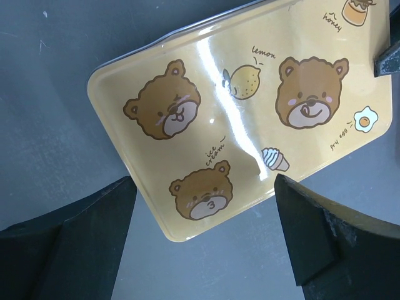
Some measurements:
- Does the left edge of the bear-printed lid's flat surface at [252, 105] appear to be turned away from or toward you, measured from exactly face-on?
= toward me
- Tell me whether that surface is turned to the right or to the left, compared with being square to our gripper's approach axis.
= to the right
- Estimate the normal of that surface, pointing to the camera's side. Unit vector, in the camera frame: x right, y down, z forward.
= [0.28, 0.28, -0.92]
